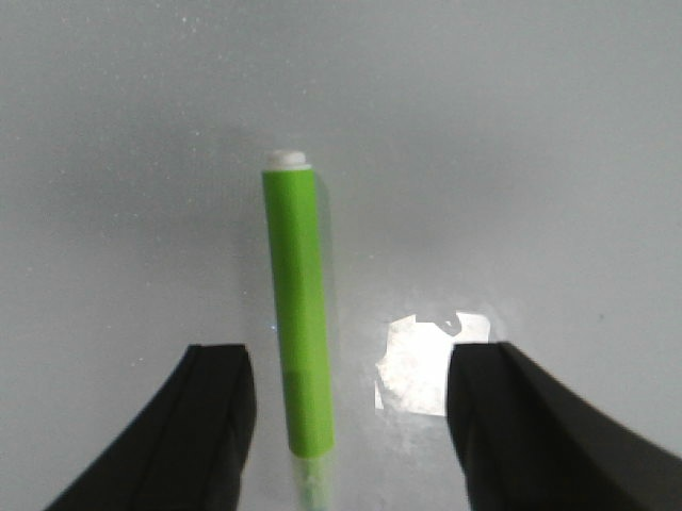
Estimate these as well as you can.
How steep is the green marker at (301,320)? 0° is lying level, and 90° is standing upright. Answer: 2°.
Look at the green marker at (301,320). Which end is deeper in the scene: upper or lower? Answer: Lower.
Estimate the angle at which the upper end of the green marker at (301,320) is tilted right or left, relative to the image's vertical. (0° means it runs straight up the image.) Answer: 5° left.
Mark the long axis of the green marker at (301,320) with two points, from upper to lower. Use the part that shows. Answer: (286,150) and (318,510)
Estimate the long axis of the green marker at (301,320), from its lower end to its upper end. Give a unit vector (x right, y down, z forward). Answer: x=-0.07, y=-0.97, z=-0.21
